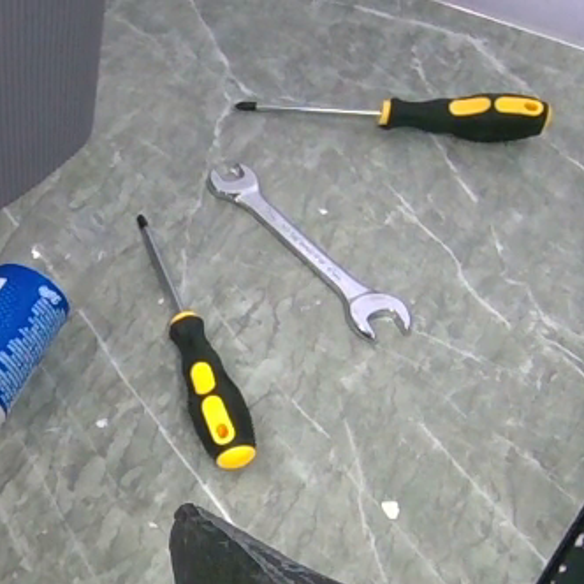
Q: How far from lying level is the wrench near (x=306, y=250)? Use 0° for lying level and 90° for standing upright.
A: 0°
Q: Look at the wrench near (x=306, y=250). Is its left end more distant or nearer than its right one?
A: More distant
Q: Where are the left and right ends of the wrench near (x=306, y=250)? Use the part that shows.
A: (x=215, y=165) and (x=400, y=338)
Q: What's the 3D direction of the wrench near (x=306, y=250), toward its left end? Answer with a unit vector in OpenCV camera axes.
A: [-0.64, -0.66, 0.39]
